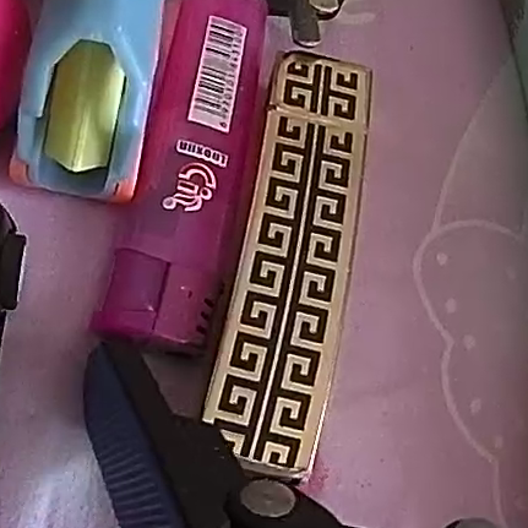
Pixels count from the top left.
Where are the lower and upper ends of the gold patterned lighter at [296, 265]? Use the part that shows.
[247, 470] and [325, 55]
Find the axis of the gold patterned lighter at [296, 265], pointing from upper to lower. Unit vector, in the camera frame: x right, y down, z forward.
(-0.19, 0.90, -0.40)
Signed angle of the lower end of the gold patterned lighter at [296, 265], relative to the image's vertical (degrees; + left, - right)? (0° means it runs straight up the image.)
11
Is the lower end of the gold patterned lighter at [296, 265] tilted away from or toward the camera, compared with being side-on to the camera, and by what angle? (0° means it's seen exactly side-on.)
toward the camera by 26°
